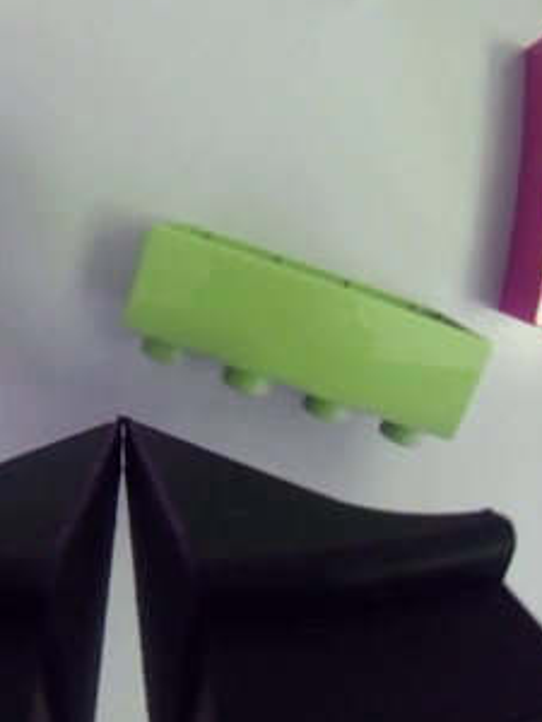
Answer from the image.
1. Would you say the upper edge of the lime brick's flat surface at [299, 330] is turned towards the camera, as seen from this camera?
yes
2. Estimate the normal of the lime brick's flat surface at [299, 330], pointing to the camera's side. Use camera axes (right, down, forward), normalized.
(-0.04, 0.24, -0.97)
